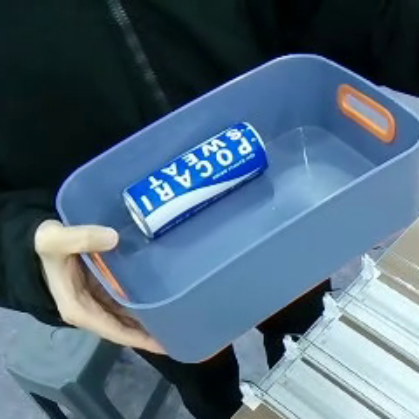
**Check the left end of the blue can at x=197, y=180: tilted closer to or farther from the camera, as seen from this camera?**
Closer

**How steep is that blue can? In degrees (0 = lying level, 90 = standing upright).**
2°

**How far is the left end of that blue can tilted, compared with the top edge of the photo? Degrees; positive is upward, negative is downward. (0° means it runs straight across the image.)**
-31

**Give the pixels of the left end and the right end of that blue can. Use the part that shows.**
x=133, y=220 and x=263, y=141

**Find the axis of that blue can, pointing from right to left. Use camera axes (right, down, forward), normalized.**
x=-0.83, y=0.52, z=-0.21

